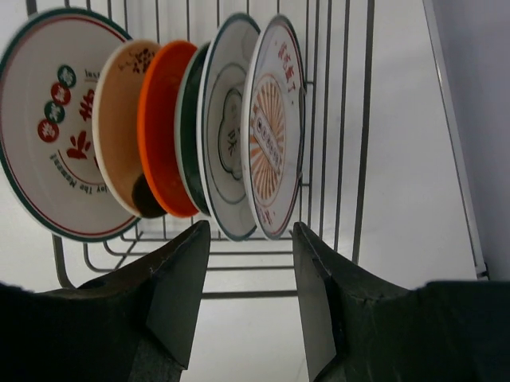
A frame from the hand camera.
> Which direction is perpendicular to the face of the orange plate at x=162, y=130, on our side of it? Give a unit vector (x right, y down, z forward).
(0.94, 0.06, -0.33)
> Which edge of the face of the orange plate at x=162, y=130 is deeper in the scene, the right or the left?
the right edge
